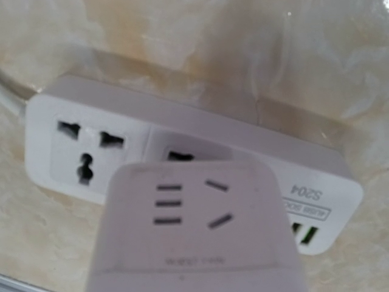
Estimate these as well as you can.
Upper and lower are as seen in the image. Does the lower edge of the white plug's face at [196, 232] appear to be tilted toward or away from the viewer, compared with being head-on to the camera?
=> toward
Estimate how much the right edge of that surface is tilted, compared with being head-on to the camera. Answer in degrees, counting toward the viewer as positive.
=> -5
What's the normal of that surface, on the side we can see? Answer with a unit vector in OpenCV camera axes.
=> (0.06, -0.83, -0.55)
